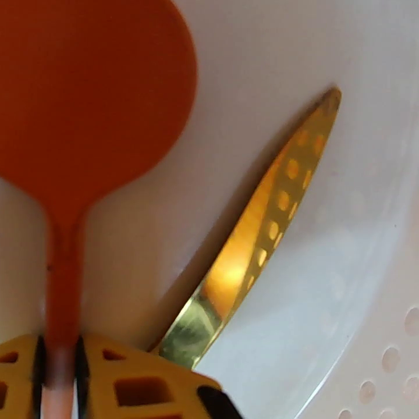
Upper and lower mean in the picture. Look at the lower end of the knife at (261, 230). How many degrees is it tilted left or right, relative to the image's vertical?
30° left

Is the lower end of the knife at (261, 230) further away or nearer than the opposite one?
Further away

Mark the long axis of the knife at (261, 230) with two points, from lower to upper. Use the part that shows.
(168, 363) and (329, 83)

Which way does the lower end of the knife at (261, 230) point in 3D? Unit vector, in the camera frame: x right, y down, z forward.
[-0.47, 0.85, 0.22]

